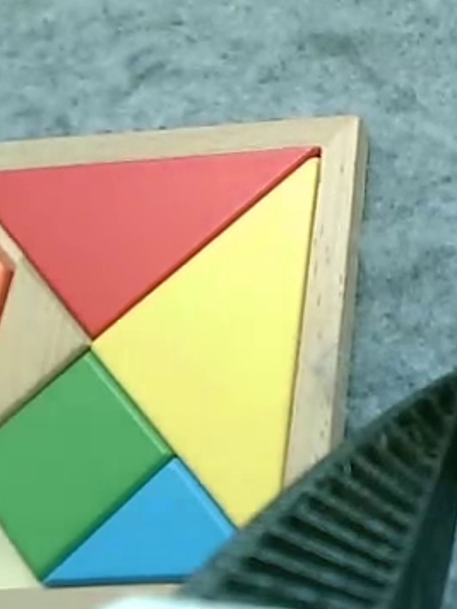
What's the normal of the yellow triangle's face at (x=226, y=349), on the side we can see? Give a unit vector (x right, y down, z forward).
(-0.41, -0.36, -0.84)
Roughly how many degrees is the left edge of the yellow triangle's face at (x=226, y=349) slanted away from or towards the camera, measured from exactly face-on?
26 deg away
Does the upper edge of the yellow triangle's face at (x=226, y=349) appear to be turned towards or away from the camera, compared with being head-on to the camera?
away
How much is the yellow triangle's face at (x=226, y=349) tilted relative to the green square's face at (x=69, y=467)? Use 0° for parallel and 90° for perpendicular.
1 deg
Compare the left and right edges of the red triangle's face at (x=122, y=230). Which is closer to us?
right
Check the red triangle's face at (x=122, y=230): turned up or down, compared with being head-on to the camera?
up
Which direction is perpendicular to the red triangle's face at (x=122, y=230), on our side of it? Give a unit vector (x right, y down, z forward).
(-0.43, -0.38, -0.82)
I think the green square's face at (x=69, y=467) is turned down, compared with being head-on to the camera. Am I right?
no
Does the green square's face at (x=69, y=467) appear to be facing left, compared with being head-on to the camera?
yes
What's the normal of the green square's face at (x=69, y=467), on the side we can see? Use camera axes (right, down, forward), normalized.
(-0.40, -0.36, -0.84)
